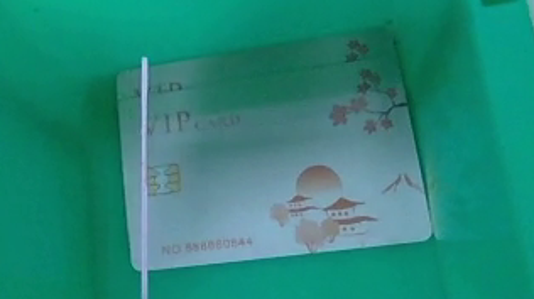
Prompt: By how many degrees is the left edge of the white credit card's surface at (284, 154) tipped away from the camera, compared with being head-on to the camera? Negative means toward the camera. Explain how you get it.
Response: Normal (right, down, forward): [-0.07, -0.20, -0.98]
Result: 3

